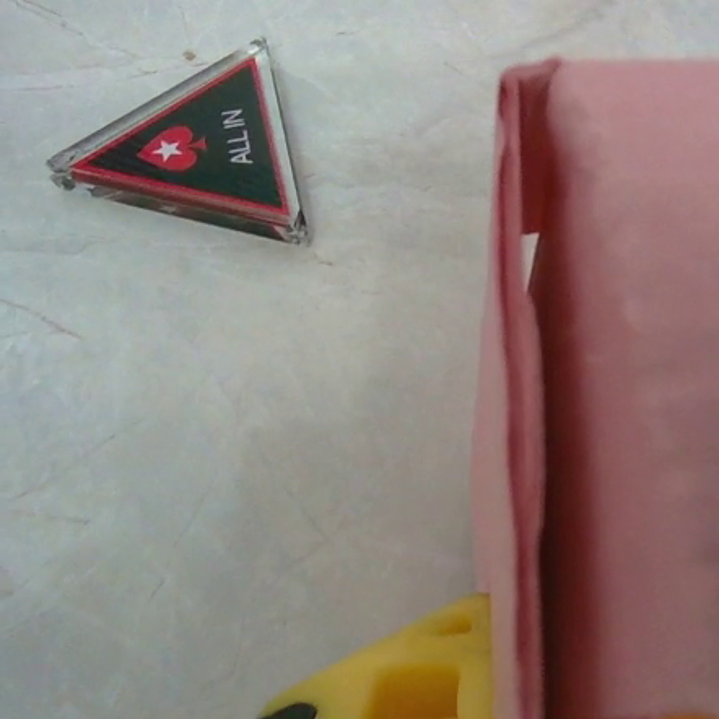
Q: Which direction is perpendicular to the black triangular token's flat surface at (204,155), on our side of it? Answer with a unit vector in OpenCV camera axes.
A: [-0.14, -0.43, -0.89]
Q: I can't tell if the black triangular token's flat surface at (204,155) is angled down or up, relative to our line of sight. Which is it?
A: up
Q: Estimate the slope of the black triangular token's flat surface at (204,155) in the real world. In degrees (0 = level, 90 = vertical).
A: 0 deg
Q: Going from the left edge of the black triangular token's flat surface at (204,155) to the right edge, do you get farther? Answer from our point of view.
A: no
